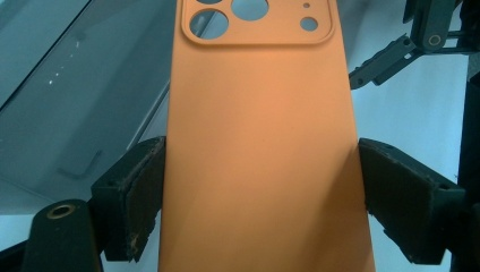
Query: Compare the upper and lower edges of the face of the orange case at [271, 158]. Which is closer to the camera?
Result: lower
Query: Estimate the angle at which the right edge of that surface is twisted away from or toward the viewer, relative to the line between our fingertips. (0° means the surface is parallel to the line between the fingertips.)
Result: away by 1°
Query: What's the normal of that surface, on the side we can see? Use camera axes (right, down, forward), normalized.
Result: [0.02, -0.29, -0.96]
